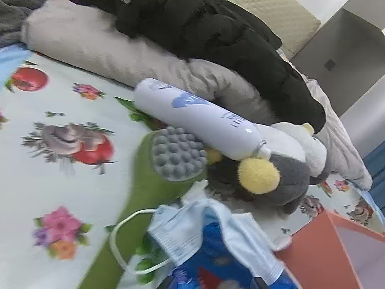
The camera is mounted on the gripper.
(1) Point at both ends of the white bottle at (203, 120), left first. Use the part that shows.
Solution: (135, 87) and (269, 157)
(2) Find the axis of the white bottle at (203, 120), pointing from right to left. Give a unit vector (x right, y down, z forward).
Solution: x=-0.80, y=-0.47, z=0.37
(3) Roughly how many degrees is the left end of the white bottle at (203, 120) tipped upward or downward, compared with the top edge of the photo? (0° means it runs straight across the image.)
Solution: Up by 28 degrees
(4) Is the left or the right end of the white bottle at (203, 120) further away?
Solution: Left
